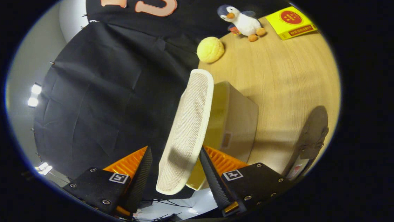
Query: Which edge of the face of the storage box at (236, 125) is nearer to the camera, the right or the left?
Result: the left edge
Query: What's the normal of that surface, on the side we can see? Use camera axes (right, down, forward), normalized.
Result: x=0.64, y=-0.05, z=-0.76
